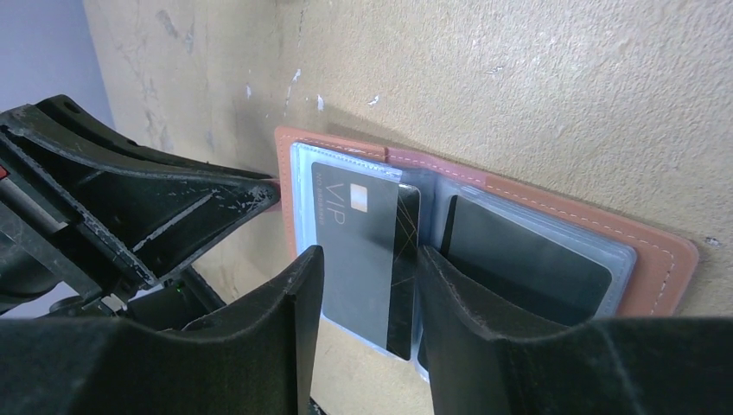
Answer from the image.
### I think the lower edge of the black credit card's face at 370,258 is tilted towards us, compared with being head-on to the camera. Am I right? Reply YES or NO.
NO

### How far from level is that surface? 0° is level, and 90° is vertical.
10°

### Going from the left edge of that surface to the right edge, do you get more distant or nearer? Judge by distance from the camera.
Nearer

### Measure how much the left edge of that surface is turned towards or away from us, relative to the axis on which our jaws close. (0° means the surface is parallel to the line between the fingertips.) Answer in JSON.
{"direction": "away", "degrees": 36}

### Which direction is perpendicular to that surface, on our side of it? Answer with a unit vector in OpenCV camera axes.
[-0.60, 0.34, -0.73]

